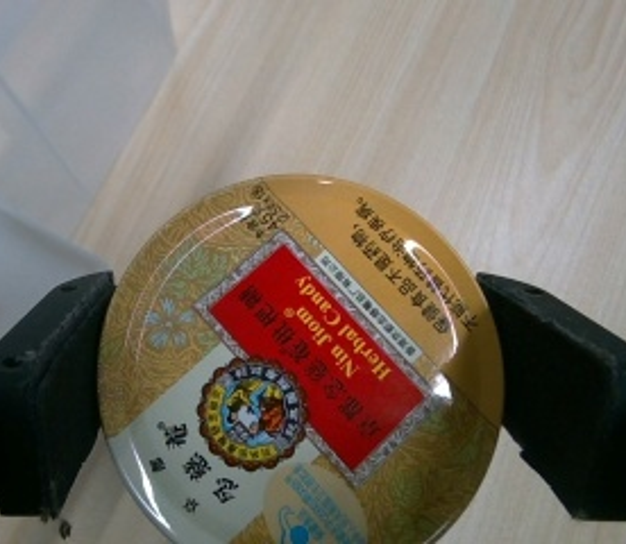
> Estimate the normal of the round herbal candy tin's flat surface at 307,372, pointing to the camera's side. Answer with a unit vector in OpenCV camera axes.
[0.13, -0.13, -0.98]
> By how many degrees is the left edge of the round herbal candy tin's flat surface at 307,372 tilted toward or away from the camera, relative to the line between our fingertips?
0 degrees
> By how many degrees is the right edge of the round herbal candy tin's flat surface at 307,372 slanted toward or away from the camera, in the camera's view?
7 degrees away
